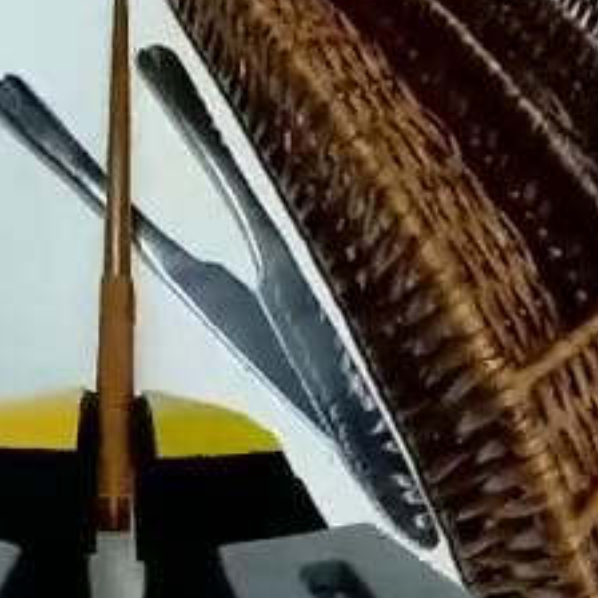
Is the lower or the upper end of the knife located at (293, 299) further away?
the upper end
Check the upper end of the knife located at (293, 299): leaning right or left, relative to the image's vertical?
left
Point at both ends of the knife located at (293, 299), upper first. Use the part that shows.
(149, 46) and (418, 554)
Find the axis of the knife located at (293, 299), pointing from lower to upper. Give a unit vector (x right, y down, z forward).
(-0.46, -0.84, 0.28)
